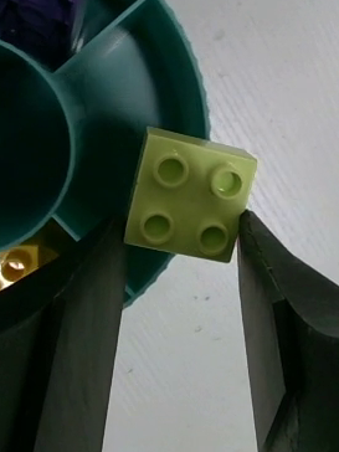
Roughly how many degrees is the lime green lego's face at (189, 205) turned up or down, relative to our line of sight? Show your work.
Normal (right, down, forward): (0.05, 0.26, -0.96)
Result: 13° down
